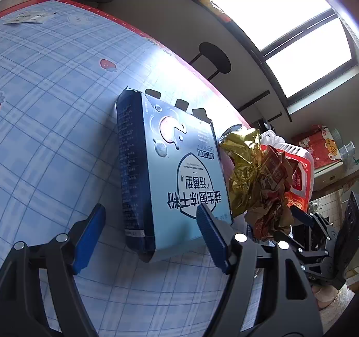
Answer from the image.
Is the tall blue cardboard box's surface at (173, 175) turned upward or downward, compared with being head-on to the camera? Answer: Upward
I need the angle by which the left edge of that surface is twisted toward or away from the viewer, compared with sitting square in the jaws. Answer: 36° toward the viewer
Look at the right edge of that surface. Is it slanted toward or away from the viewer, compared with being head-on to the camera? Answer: Away from the viewer
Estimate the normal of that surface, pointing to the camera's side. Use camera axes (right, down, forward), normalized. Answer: (0.72, -0.28, -0.64)
